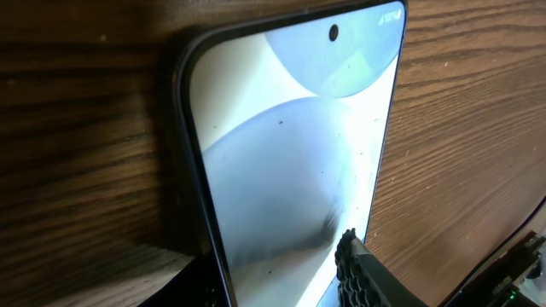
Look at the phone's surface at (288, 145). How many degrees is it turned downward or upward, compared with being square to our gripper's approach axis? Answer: Downward by 1 degree
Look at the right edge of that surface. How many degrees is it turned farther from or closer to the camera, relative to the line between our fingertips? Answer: Farther from the camera by 33 degrees
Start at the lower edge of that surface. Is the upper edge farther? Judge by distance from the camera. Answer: No
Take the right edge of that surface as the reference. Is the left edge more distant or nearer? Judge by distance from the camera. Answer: Nearer
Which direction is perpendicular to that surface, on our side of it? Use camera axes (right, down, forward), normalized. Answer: (0.54, 0.39, -0.74)
